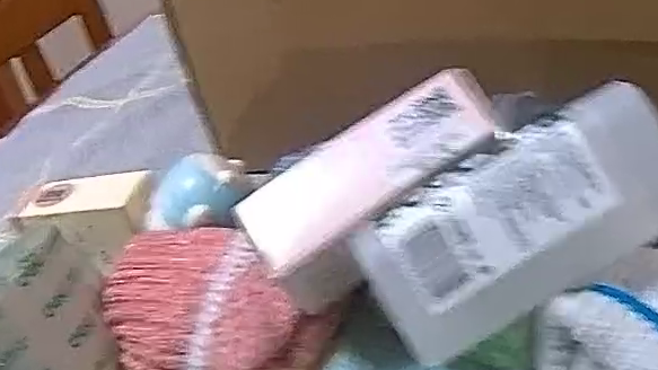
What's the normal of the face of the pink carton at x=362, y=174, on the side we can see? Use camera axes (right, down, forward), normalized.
[-0.27, -0.42, -0.87]
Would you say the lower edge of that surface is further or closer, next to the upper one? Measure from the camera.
Closer
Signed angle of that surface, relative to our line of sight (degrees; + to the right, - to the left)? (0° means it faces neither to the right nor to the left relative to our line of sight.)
-15
